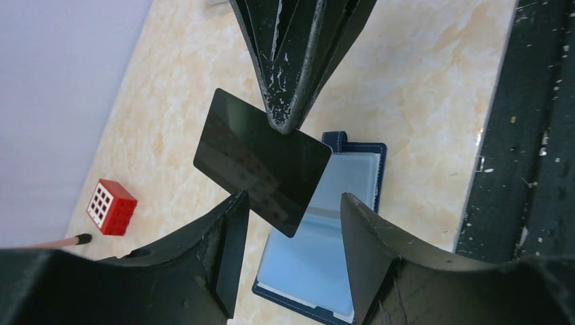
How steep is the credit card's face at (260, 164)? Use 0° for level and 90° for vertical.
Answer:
18°
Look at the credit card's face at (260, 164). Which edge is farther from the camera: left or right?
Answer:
Left
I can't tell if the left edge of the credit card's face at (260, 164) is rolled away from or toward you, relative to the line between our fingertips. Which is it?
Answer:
Away
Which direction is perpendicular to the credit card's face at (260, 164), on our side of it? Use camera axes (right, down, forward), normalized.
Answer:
(-0.50, 0.03, -0.87)
